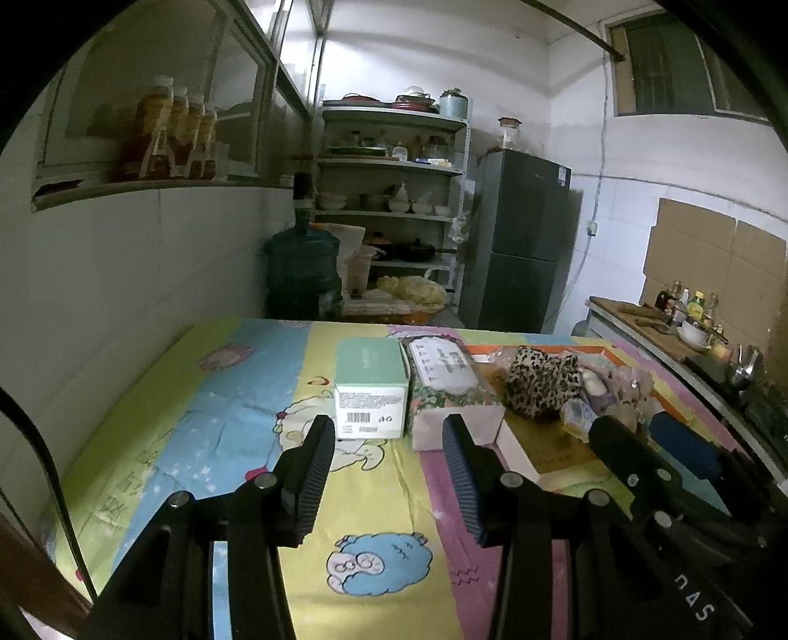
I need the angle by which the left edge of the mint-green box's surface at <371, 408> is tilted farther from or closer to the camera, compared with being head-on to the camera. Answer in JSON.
{"direction": "closer", "degrees": 2}

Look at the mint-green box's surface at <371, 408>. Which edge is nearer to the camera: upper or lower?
Upper

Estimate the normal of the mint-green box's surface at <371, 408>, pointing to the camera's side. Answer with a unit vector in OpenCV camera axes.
(0.09, 0.36, -0.93)

